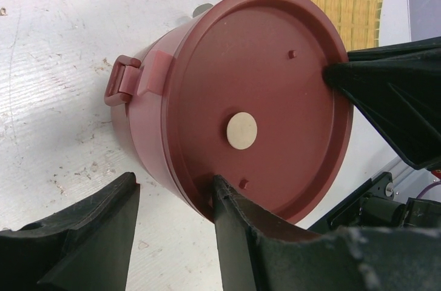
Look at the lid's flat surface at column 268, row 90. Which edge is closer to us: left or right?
The left edge.
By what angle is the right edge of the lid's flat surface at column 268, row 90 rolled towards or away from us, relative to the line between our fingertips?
Away from us by 27°.
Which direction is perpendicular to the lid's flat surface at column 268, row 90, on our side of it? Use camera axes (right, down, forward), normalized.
x=0.56, y=0.12, z=-0.82
